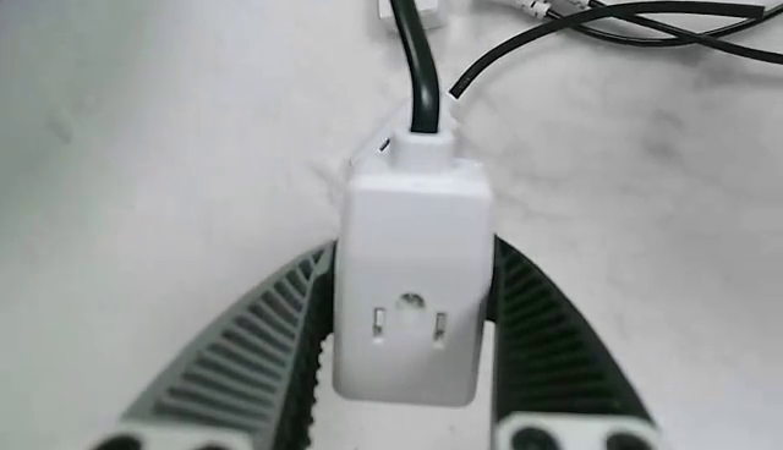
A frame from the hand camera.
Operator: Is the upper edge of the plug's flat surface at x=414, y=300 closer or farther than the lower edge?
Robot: closer
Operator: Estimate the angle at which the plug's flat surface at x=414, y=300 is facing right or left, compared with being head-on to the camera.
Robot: 0 deg
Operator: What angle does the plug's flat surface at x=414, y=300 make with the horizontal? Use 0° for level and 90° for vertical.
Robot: 22 deg
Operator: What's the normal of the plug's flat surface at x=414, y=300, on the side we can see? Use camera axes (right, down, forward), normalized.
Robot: (-0.04, 0.25, -0.97)
